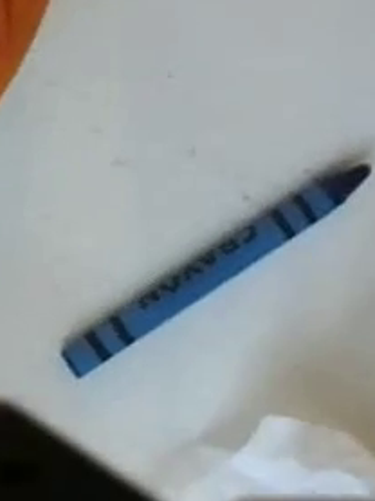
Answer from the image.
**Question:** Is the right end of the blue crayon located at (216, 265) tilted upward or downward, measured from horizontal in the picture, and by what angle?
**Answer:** 33° upward

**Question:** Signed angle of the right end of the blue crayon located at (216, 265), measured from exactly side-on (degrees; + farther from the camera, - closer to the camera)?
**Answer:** 8

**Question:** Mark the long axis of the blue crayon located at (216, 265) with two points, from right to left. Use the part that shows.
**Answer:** (368, 166) and (66, 364)

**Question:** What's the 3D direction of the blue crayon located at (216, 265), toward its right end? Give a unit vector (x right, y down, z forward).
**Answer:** [0.83, -0.55, 0.12]

